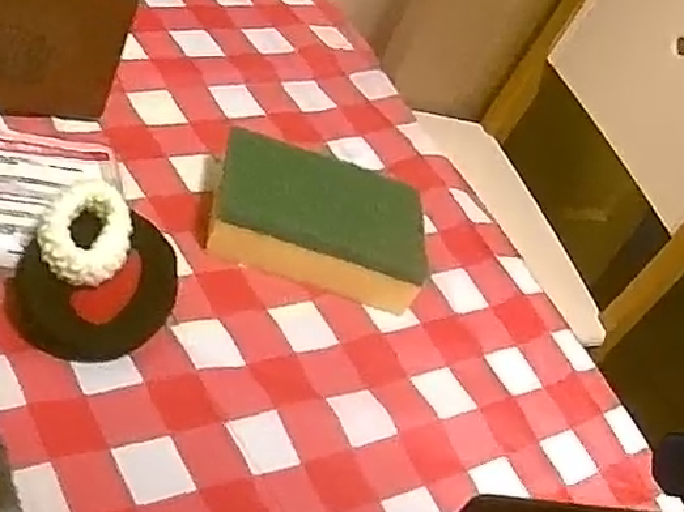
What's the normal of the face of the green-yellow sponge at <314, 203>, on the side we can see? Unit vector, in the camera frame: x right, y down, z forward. x=0.38, y=-0.66, z=-0.65
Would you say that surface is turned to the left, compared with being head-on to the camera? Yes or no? No.
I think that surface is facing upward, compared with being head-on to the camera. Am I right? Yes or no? Yes.
